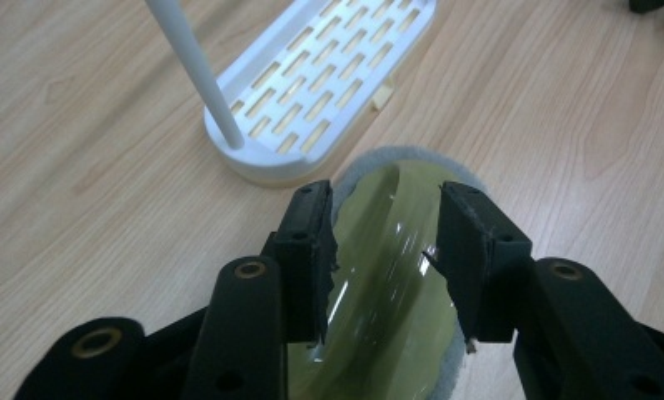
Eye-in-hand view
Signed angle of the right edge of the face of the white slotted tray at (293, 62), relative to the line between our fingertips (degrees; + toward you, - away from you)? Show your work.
Normal (right, down, forward): x=-0.04, y=-0.34, z=-0.94
Line between the fingertips: x=1.00, y=0.00, z=-0.06
Result: -1
